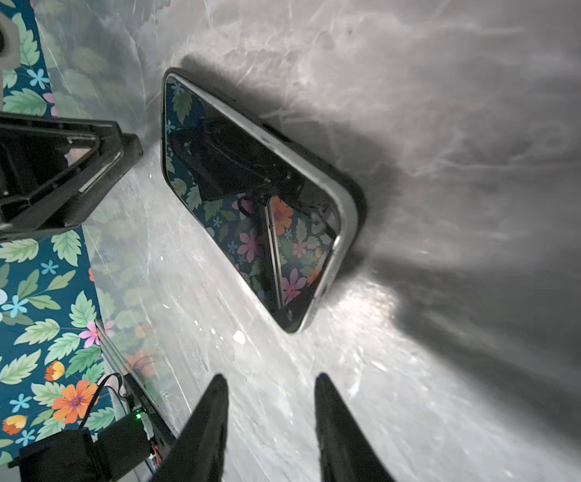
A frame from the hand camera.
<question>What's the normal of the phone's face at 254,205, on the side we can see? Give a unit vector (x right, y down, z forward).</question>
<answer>[-0.62, 0.16, -0.77]</answer>
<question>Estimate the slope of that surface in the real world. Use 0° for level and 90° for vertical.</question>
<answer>5 deg.</answer>
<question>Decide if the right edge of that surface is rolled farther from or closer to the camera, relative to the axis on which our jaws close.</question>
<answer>Closer.</answer>
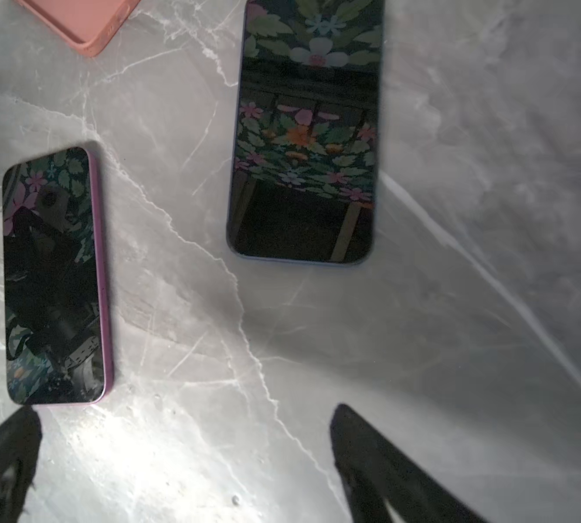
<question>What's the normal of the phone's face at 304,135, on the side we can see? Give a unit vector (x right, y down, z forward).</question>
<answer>[0.14, -0.11, -0.98]</answer>
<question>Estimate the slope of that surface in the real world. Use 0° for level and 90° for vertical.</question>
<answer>2 deg.</answer>
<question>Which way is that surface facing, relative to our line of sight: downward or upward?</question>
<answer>Up.</answer>
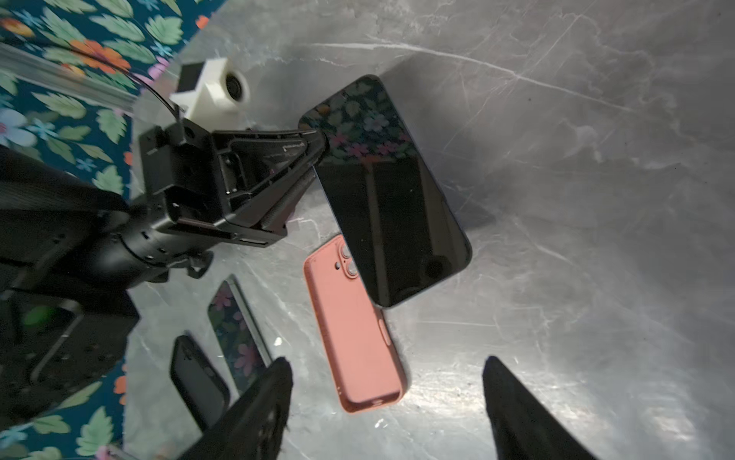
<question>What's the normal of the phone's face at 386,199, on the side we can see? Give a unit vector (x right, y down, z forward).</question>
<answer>[-0.21, -0.25, -0.95]</answer>
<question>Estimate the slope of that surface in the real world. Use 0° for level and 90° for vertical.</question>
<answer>23 deg.</answer>
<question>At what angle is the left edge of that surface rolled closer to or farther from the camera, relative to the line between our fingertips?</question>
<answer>Farther by 10 deg.</answer>
